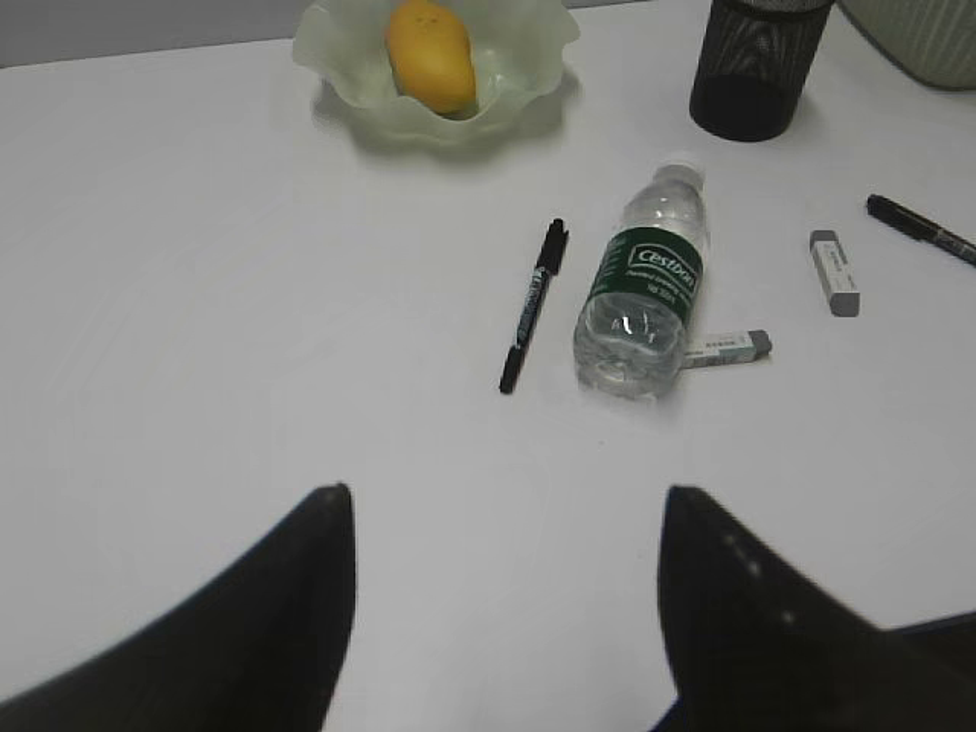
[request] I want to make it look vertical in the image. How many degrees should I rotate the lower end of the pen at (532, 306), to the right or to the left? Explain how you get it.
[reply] Ends: lower (502, 392); upper (562, 219)
Result: Turn it 19 degrees right
